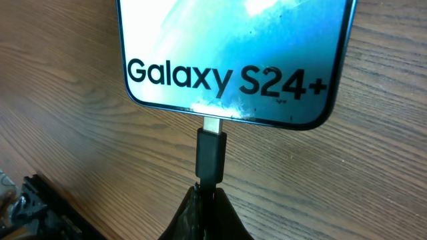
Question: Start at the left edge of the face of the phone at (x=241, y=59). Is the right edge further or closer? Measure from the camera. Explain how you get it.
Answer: Normal (right, down, forward): [-0.32, 0.30, -0.90]
Result: Closer.

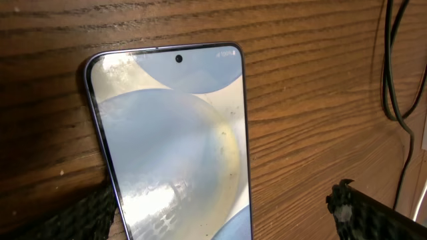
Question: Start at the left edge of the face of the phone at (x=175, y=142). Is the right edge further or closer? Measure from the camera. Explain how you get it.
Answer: Normal (right, down, forward): [0.54, 0.21, -0.81]
Result: Further.

